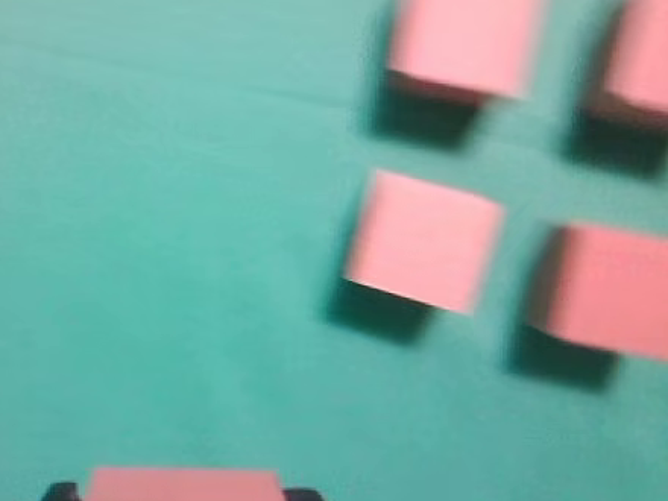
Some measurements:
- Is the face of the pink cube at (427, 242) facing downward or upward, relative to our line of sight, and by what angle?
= 4 degrees downward
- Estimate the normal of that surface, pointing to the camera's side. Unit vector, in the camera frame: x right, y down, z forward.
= [0.00, 0.07, -1.00]
